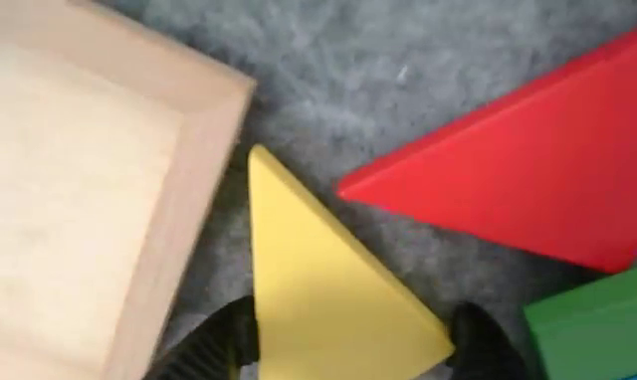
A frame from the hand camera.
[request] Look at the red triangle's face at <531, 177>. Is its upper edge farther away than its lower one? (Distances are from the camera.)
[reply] no
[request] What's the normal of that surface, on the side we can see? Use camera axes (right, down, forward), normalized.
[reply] [-0.06, 0.40, -0.91]
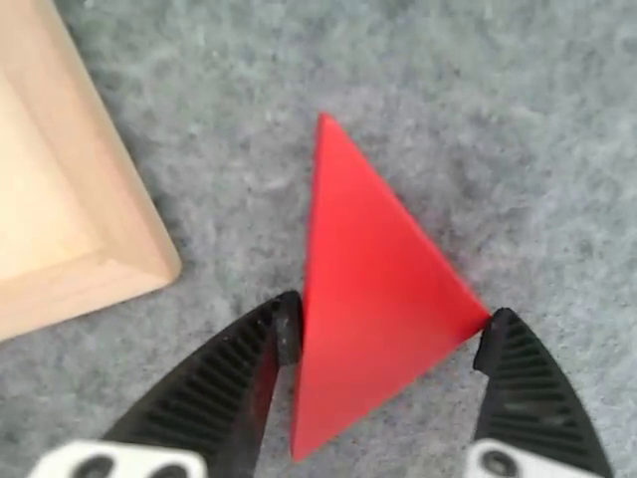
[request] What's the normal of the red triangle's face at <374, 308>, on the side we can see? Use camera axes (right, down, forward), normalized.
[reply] [0.04, 0.39, -0.92]
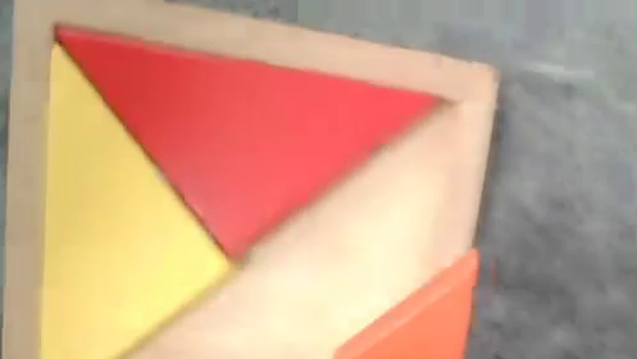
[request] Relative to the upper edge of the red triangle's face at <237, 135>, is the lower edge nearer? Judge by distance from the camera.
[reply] yes
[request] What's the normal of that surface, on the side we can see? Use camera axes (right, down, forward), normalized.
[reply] [-0.12, -0.09, -0.99]
